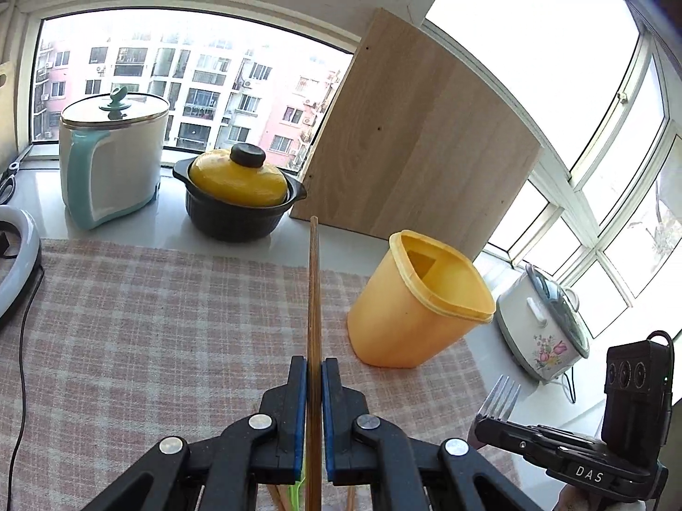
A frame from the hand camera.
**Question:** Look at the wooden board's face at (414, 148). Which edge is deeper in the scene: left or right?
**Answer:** the right edge

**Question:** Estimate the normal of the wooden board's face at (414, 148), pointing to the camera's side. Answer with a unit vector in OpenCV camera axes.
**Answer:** x=0.31, y=0.59, z=-0.74

